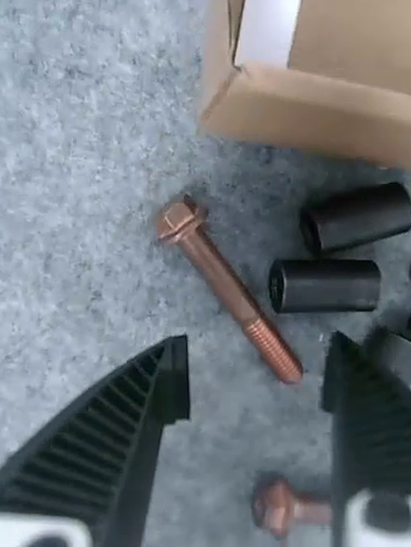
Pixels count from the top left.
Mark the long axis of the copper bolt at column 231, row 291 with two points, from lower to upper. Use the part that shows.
column 298, row 381 and column 167, row 204
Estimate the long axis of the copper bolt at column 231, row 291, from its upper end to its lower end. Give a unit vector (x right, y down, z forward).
[0.58, 0.78, 0.25]
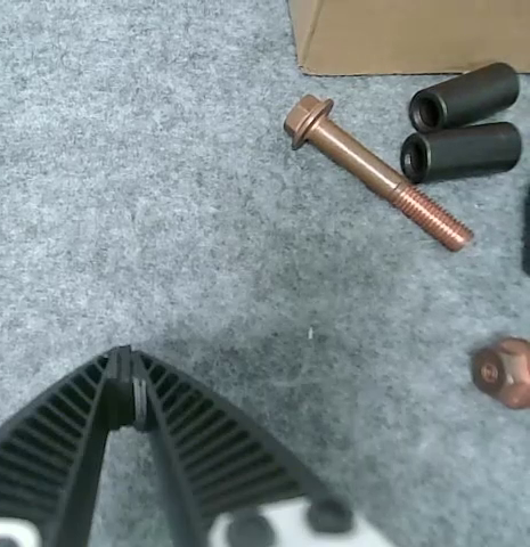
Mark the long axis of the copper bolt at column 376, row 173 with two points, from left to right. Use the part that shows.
column 292, row 108 and column 466, row 243
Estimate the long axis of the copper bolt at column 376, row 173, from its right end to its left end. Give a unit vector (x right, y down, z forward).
[-0.74, -0.67, 0.09]
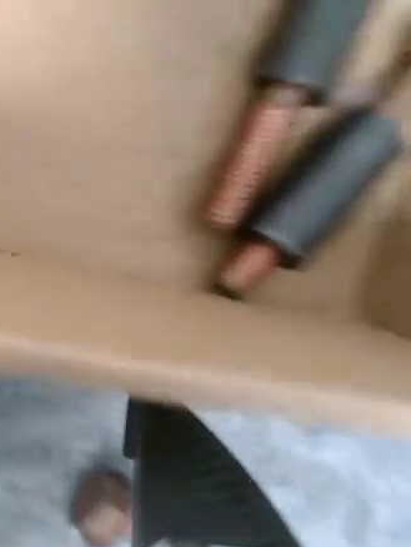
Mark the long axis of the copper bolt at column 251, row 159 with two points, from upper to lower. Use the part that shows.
column 288, row 84 and column 217, row 228
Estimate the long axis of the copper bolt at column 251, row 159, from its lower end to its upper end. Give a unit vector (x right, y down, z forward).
[0.42, -0.90, -0.11]
